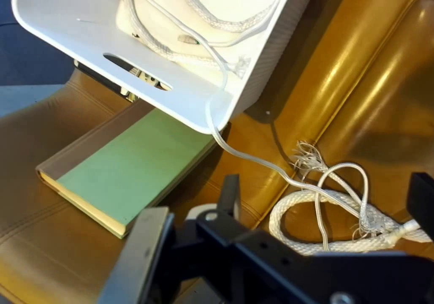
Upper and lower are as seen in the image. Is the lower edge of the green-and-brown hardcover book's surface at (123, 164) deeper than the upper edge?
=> No.
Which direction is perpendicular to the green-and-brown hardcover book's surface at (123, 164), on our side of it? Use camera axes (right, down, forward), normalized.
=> [0.13, -0.62, -0.78]
